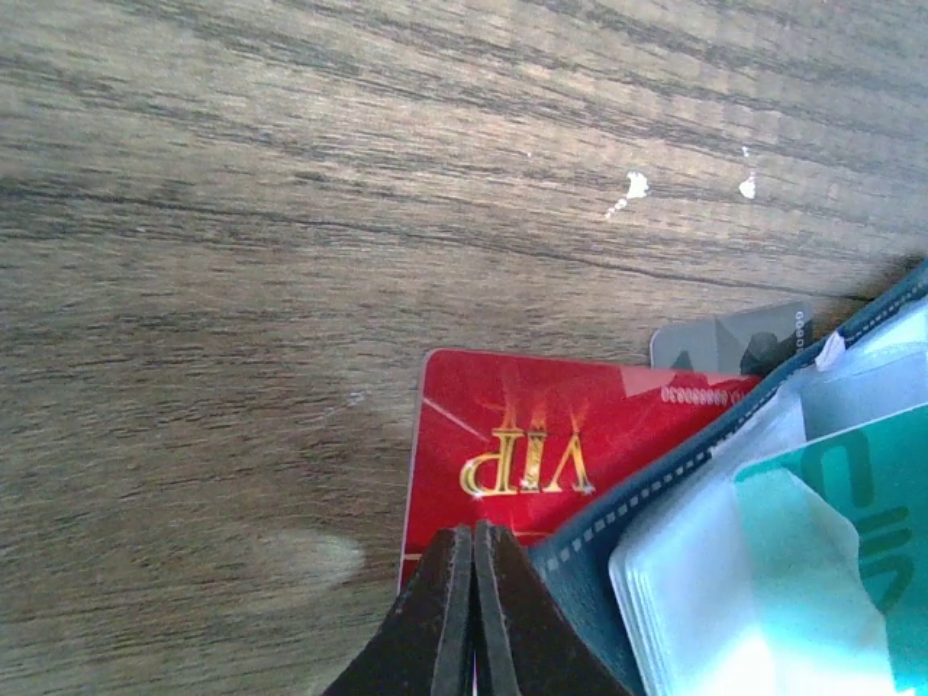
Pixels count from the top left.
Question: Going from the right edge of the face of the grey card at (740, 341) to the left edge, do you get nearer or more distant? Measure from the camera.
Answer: nearer

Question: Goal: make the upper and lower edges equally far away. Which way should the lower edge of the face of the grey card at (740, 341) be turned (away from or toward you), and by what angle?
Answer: turn it toward me by 6°

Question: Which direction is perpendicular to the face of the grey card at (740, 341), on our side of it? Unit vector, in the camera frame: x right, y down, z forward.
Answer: x=0.45, y=0.07, z=-0.89

